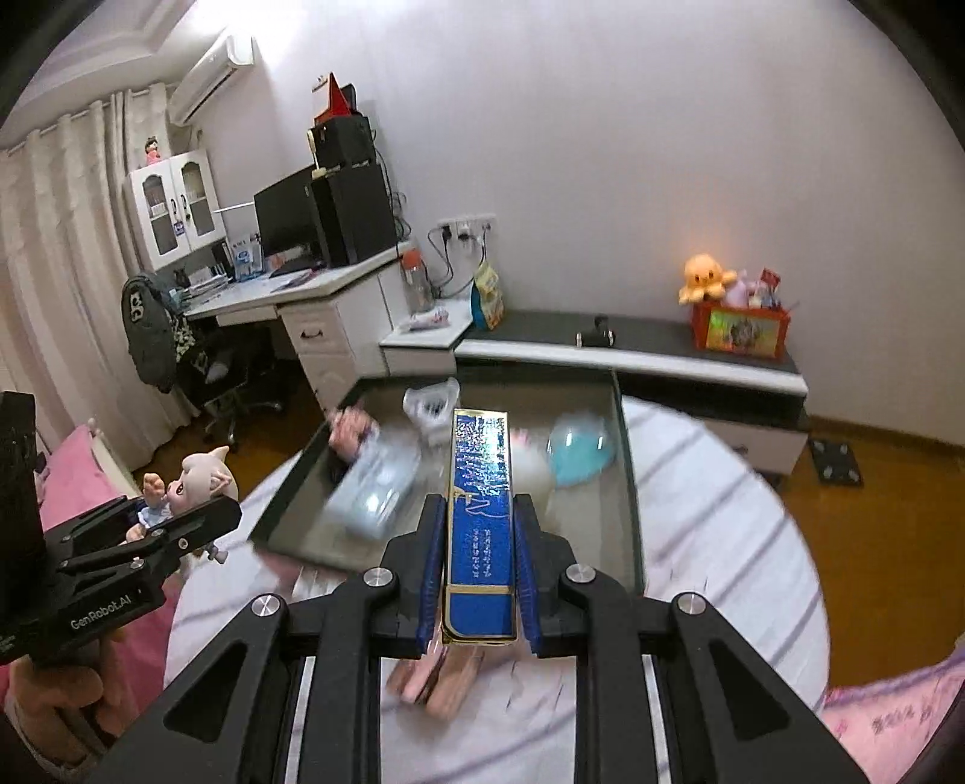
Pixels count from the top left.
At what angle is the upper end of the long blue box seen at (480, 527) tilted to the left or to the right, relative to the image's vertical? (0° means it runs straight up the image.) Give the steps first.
Ends: upper (482, 409); lower (478, 643)
Result: 1° to the right
